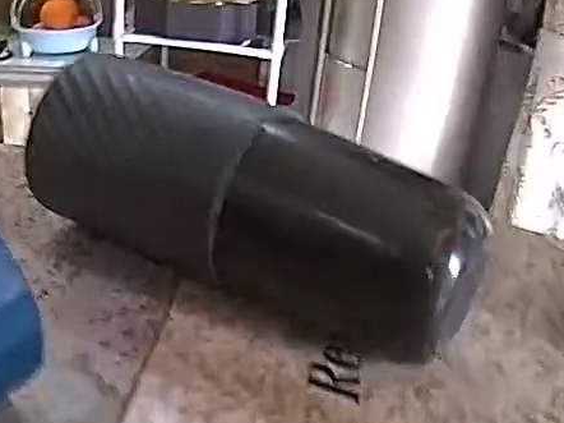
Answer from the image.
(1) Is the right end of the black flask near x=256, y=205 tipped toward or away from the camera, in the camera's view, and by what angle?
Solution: toward by 22 degrees
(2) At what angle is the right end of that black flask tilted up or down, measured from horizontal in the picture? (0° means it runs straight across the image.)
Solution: down by 25 degrees
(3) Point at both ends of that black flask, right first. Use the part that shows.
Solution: x=468, y=316 and x=35, y=113
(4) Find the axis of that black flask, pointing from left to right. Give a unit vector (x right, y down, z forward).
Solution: x=0.86, y=0.41, z=-0.32
